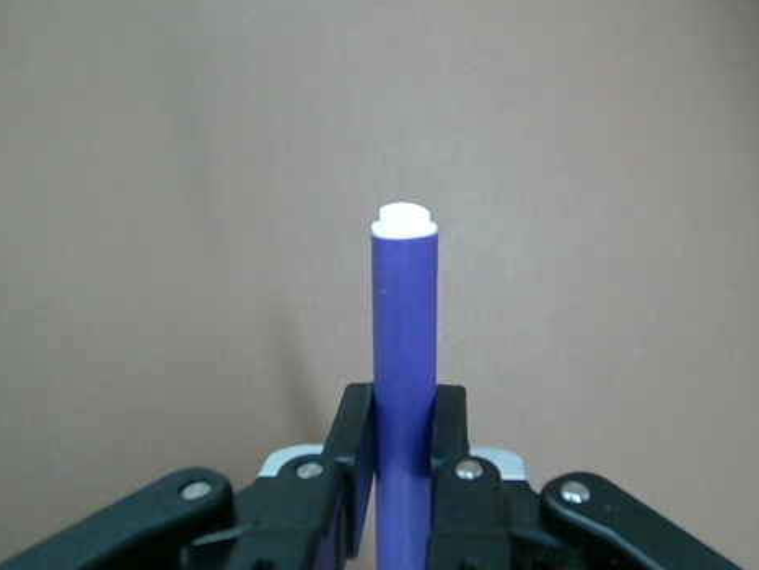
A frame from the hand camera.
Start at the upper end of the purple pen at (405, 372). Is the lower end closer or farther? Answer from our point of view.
Farther.
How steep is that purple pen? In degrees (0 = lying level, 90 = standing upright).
26°.
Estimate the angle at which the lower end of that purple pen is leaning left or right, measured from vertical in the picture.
1° left.
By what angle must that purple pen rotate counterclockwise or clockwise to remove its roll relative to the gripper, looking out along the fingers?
Turn it 3° counterclockwise.
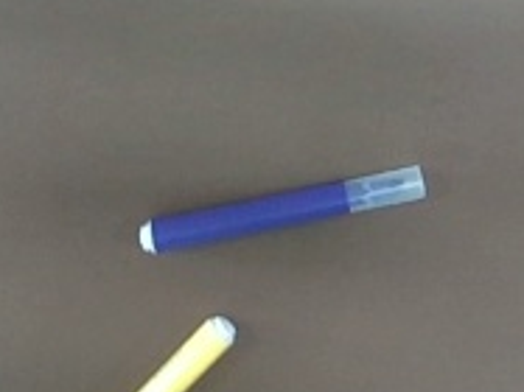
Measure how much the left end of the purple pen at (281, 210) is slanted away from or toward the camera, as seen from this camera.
3° away.
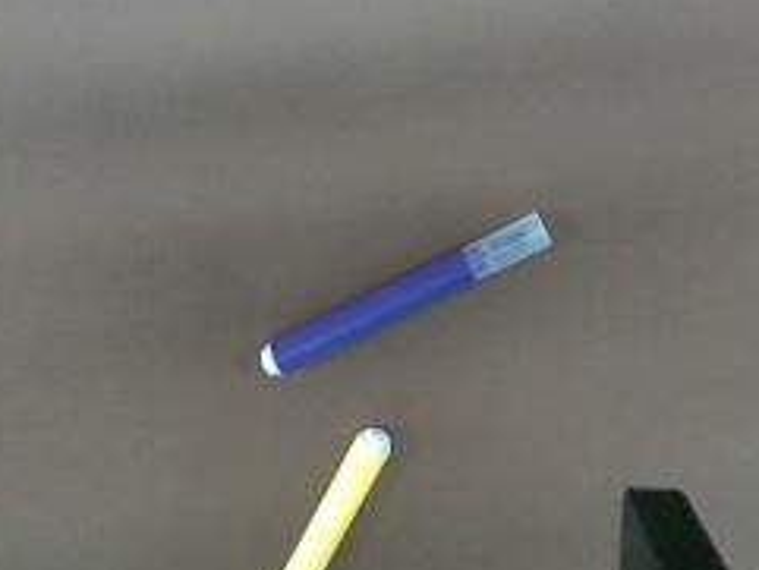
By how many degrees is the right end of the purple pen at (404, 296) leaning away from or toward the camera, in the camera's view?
5° toward.
